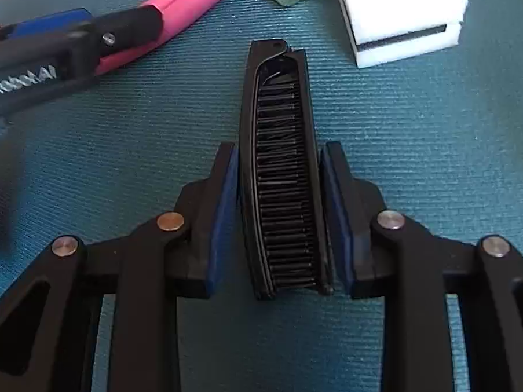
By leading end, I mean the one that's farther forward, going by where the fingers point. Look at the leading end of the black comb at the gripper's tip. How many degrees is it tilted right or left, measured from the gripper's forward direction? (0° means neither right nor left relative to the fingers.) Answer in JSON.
{"direction": "left", "degrees": 5}
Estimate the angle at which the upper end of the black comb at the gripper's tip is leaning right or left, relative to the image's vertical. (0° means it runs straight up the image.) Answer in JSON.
{"direction": "left", "degrees": 4}
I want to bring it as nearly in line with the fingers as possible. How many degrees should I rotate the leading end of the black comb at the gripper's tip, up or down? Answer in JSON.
{"turn": "down", "degrees": 35}
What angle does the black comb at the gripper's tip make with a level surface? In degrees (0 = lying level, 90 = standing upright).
0 degrees
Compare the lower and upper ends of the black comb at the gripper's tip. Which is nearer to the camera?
the lower end
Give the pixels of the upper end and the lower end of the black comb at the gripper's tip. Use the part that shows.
(x=271, y=39) and (x=289, y=297)
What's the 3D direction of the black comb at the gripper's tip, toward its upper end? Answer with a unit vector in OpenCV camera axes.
[-0.04, -0.95, 0.32]
